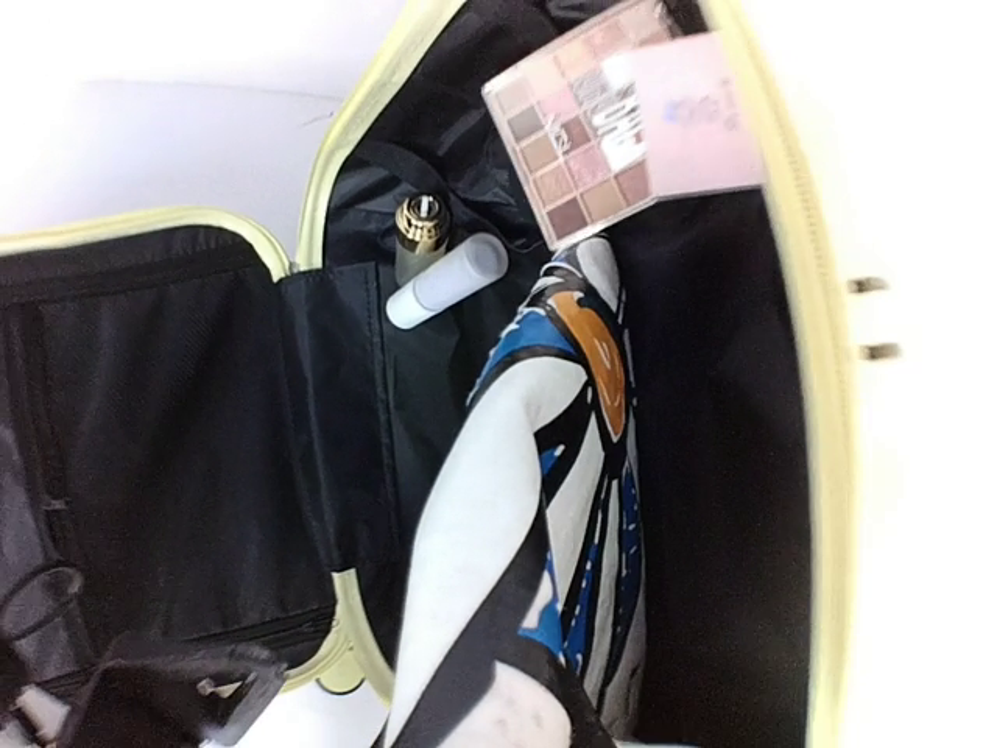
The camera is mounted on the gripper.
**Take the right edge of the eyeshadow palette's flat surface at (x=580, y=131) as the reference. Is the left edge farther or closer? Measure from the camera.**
farther

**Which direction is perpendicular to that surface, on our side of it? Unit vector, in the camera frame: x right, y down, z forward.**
x=-0.58, y=0.17, z=-0.79

